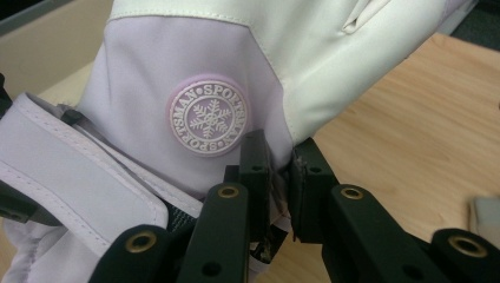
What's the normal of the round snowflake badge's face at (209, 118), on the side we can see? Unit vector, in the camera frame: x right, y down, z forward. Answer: x=0.17, y=0.46, z=-0.87
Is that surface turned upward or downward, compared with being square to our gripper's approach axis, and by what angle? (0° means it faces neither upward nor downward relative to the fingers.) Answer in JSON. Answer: {"direction": "down", "degrees": 10}
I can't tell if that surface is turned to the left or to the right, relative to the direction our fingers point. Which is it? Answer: right
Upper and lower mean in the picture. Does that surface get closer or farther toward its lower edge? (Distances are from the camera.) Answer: farther
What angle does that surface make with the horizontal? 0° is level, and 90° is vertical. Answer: 61 degrees
